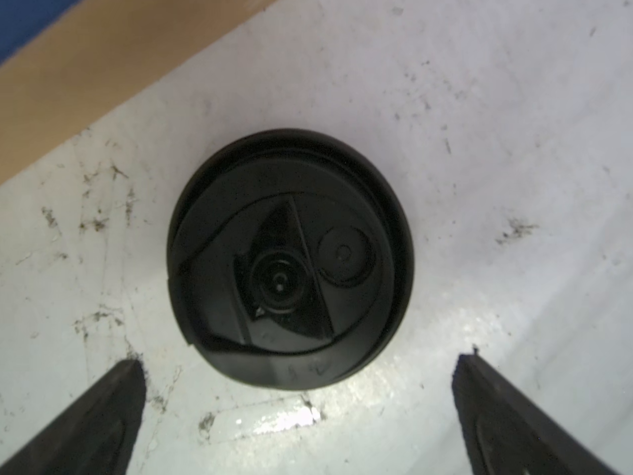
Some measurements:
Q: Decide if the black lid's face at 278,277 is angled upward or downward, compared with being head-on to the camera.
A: Down
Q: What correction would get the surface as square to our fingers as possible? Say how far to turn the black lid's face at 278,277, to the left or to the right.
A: Turn it right by 7 degrees
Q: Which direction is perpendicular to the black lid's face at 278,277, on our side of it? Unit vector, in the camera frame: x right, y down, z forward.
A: (-0.04, 0.21, -0.98)
